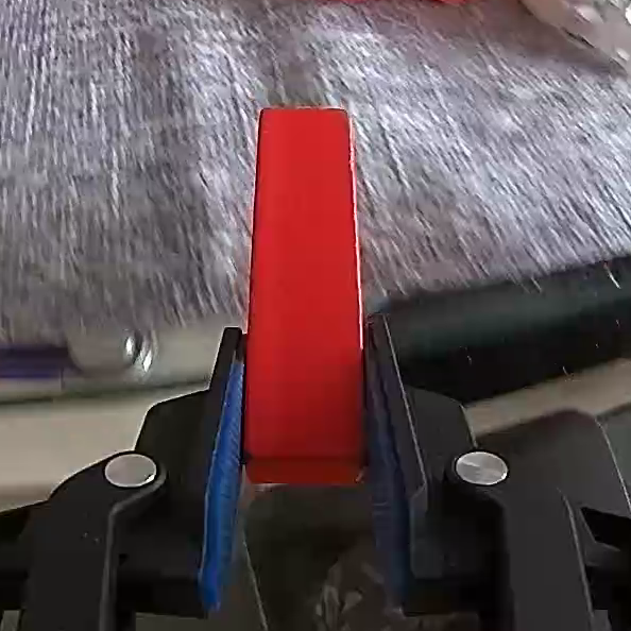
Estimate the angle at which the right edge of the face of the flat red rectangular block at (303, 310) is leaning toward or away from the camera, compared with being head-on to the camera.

Away by 5°

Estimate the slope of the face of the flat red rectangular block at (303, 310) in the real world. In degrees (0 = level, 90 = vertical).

3°

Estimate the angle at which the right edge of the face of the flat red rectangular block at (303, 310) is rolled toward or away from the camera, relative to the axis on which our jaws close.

Away by 4°

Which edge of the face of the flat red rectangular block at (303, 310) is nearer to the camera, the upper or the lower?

Lower

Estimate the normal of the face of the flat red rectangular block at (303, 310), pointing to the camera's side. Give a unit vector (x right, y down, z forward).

[0.09, -0.43, -0.90]

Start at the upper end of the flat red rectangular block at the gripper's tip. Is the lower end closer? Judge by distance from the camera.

Yes

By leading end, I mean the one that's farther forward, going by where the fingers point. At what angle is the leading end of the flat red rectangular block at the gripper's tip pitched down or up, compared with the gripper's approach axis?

Up by 37°

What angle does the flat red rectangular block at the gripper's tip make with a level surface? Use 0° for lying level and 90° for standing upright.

1°

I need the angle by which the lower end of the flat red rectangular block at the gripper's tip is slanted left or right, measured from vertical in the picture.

Left by 1°

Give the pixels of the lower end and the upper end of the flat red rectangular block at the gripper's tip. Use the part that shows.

(299, 486) and (306, 107)

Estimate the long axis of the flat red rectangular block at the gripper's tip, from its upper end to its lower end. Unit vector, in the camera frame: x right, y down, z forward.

[-0.01, 0.90, -0.43]

